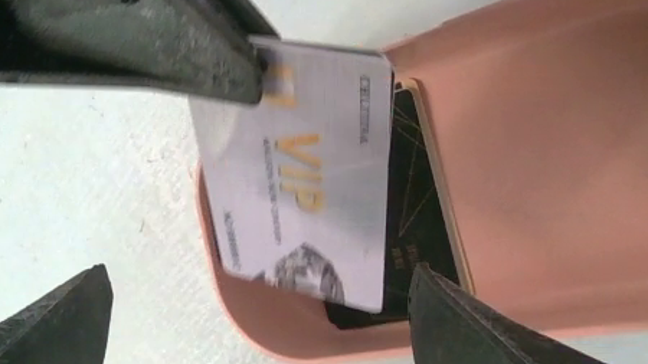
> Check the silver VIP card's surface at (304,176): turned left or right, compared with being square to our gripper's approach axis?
Left.
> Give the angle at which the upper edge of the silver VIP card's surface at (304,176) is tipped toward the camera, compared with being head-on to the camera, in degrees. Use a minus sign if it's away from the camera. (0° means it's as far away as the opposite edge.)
34
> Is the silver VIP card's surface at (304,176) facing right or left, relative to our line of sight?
Left.
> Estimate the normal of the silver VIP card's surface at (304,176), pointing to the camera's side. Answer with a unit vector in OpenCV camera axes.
(-0.32, 0.53, -0.79)
